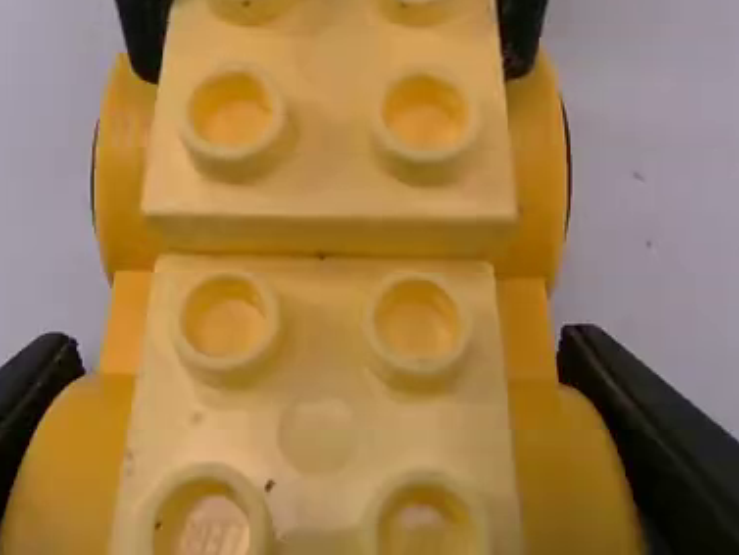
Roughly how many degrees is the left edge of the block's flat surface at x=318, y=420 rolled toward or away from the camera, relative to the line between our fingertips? 1 degree away
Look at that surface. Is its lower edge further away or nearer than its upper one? Nearer
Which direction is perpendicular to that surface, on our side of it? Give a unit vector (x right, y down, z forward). (0.02, -0.37, -0.93)
